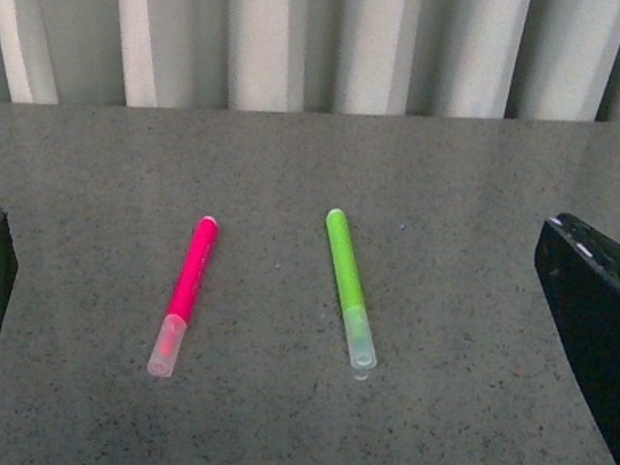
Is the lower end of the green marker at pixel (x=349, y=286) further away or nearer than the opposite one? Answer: Nearer.
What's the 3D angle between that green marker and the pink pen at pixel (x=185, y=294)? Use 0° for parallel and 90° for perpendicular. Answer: 11°.
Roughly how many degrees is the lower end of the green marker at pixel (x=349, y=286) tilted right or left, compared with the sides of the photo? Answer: Right by 11°.
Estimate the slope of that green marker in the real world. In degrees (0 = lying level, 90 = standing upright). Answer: 0°.
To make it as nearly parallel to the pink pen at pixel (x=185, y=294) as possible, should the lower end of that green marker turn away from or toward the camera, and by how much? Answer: 0°.
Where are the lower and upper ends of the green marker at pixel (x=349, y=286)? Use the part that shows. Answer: (x=365, y=369) and (x=334, y=209)
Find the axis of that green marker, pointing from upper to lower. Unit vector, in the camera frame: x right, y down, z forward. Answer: x=0.08, y=0.67, z=-0.74
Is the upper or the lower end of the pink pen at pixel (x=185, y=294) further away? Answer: The upper end.
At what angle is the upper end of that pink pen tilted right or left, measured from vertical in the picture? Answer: Right by 19°.
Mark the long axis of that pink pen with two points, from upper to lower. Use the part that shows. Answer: (x=211, y=217) and (x=157, y=376)
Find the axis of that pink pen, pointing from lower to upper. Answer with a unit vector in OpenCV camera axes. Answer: x=0.11, y=-0.67, z=0.73
